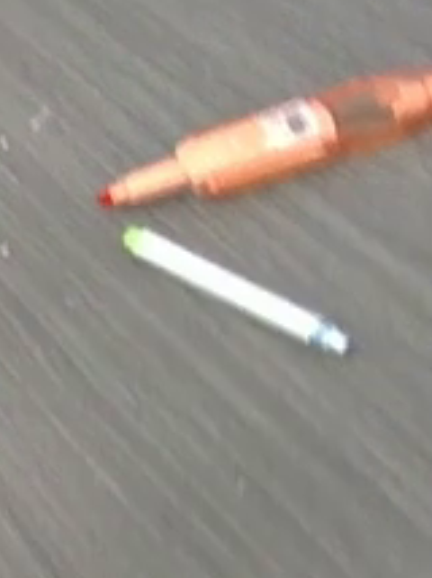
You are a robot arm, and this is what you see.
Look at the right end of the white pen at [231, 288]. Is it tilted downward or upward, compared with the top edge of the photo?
Downward.
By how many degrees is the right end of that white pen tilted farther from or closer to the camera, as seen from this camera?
Closer to the camera by 23°.
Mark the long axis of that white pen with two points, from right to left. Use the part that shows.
[350, 347] and [123, 234]
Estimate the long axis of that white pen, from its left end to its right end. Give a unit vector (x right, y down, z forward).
x=0.79, y=0.47, z=-0.40
